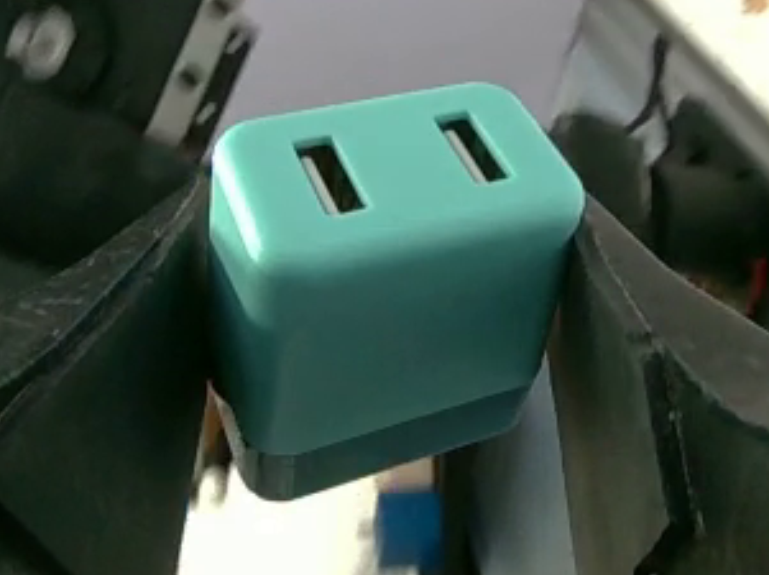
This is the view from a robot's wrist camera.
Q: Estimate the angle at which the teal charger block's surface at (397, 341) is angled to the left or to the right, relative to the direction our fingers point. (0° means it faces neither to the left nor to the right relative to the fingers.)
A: 20 deg right.
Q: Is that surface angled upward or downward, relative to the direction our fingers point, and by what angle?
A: 13 deg up.
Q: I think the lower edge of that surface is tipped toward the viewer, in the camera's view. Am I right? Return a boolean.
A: False
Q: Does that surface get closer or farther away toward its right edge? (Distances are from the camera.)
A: Farther away.
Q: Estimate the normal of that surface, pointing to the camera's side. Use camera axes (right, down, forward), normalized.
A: (0.31, 0.71, -0.63)
